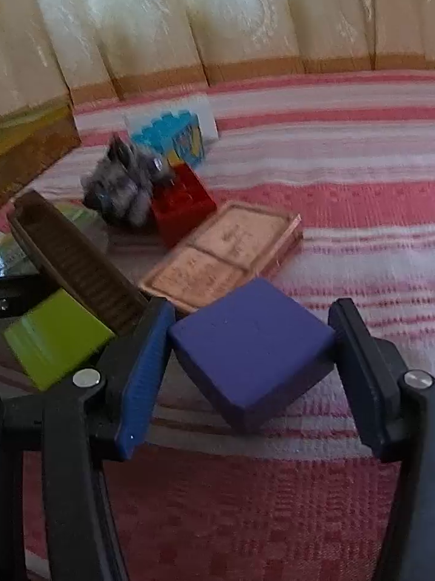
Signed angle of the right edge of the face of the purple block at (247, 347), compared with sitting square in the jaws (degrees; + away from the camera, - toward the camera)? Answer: -4
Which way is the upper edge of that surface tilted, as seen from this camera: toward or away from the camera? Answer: Away
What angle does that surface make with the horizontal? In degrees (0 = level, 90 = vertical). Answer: 6 degrees
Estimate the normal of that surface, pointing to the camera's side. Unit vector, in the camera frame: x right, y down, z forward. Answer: (-0.12, -0.68, -0.72)
